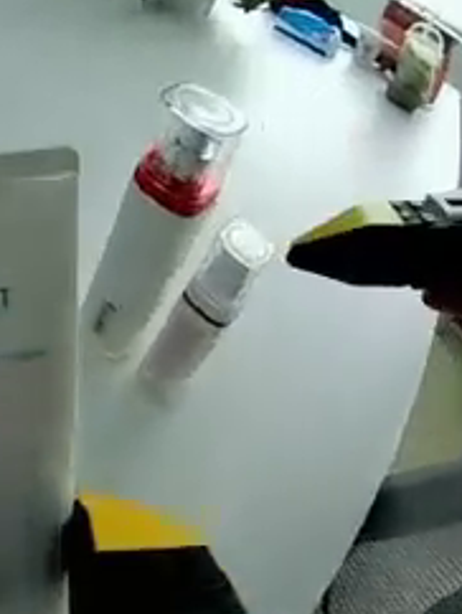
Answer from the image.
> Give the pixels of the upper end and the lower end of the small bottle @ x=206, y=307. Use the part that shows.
x=255, y=228 and x=152, y=385
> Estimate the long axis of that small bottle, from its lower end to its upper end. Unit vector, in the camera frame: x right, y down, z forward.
(0.48, -0.66, -0.58)
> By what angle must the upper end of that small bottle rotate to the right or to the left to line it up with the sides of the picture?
turn it left by 33 degrees
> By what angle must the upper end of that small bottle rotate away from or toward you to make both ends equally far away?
turn it away from me by 38 degrees
